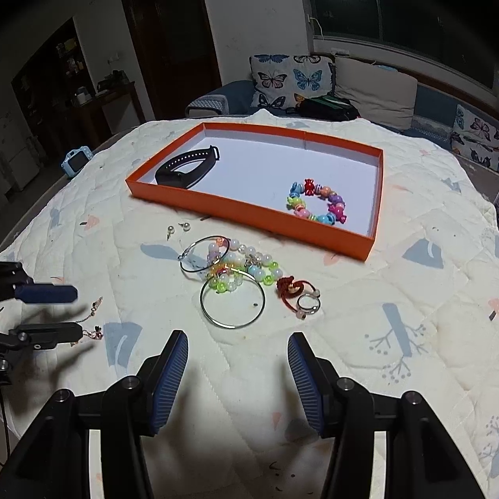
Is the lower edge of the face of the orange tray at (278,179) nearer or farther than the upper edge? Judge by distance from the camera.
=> nearer
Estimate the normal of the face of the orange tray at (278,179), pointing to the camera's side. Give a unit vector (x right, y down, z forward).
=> (-0.09, -0.64, -0.76)
